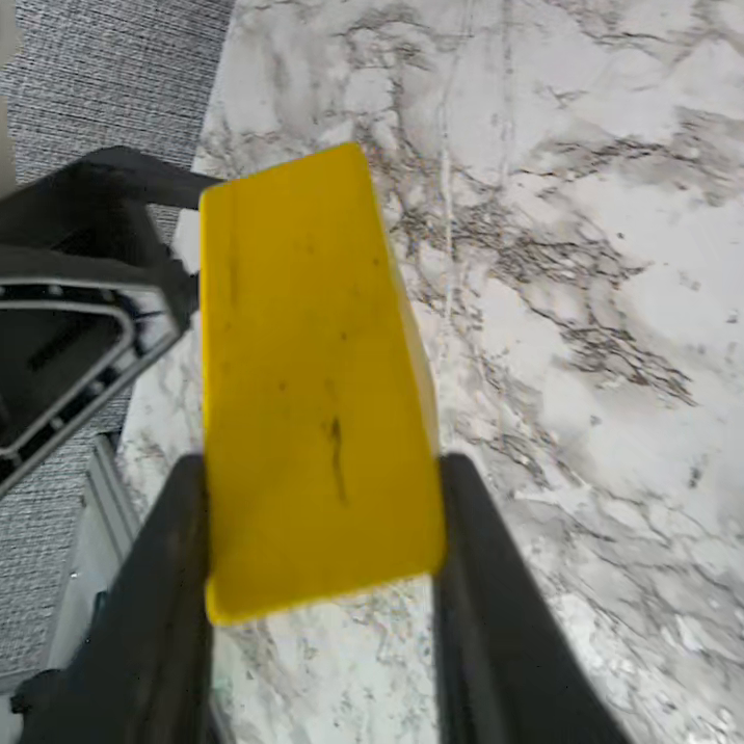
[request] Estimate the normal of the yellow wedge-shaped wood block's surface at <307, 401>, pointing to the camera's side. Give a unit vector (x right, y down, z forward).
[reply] (-0.18, -0.37, -0.91)
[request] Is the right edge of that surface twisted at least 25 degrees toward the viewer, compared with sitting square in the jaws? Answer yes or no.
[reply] no
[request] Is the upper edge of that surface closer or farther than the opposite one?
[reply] farther
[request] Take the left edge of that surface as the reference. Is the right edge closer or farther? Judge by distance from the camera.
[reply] closer
